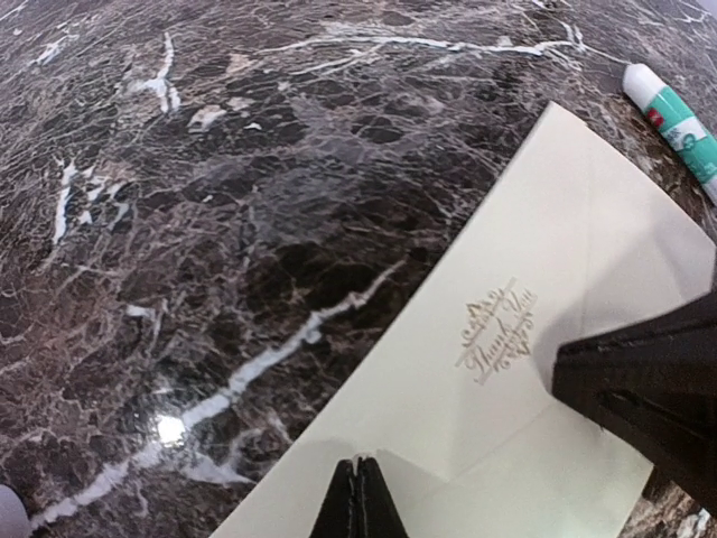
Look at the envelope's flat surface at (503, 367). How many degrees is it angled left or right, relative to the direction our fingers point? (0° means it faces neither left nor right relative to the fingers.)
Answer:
3° right.
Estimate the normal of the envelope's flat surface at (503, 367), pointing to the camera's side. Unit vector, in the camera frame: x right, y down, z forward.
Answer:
(0.04, -0.36, -0.93)
